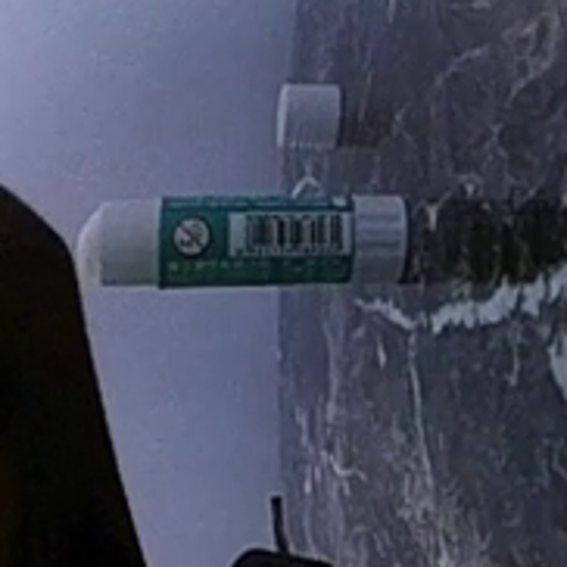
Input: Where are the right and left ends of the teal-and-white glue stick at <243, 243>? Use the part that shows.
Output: <409, 237> and <76, 253>
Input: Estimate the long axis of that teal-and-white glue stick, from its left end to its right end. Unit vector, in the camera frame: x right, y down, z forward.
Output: (1.00, -0.04, 0.09)
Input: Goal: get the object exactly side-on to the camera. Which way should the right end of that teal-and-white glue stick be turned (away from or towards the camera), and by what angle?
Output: turn it 3° towards the camera
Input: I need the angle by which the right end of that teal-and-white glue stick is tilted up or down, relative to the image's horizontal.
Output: 3° up
